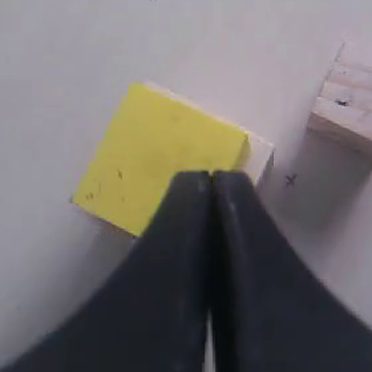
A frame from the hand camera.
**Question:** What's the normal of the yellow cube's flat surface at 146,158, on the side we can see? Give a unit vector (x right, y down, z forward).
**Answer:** x=-0.12, y=-0.10, z=-0.99

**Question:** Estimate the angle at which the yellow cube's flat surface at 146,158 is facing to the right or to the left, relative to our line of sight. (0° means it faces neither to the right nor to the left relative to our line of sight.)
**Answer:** left by 10 degrees

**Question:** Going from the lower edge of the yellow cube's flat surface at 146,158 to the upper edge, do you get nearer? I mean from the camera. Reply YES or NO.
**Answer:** NO

